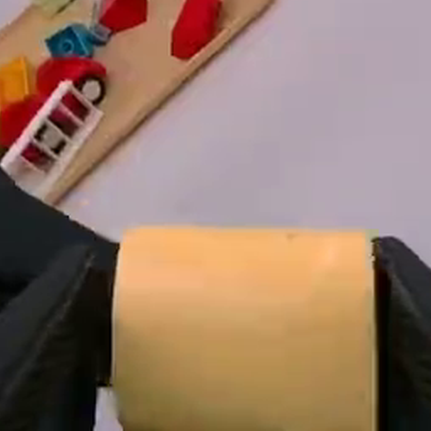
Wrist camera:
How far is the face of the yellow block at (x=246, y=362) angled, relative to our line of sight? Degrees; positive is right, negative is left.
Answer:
-6
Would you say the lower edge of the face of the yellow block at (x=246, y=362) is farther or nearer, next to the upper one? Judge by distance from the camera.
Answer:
farther
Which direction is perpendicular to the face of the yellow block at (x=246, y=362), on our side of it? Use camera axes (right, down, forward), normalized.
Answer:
[-0.14, 0.30, -0.94]
